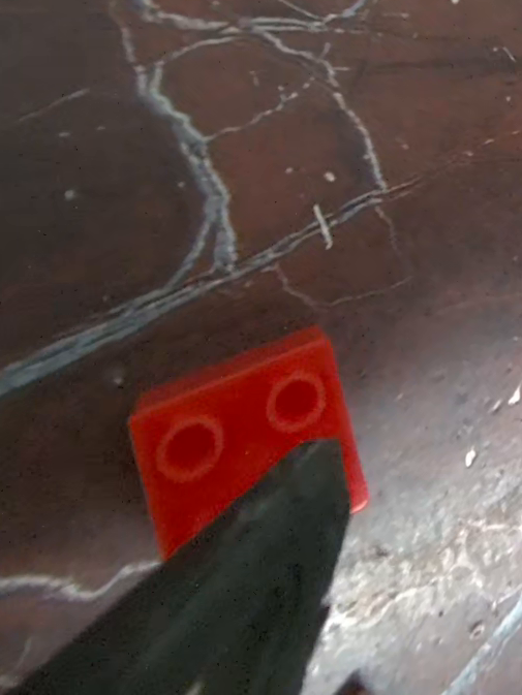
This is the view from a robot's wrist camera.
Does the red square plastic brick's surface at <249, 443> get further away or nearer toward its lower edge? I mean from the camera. Further away.
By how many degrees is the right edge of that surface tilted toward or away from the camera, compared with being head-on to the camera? Toward the camera by 2 degrees.
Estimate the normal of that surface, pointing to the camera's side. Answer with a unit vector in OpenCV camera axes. [-0.03, 0.12, -0.99]
